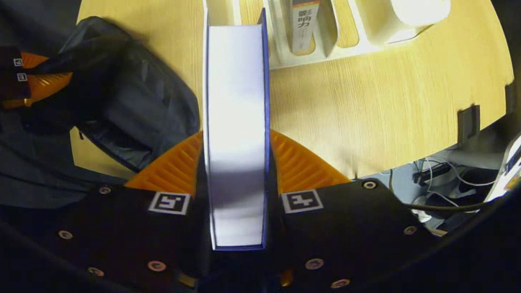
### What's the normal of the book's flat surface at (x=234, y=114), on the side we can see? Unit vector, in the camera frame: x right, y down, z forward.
[0.18, 0.21, -0.96]

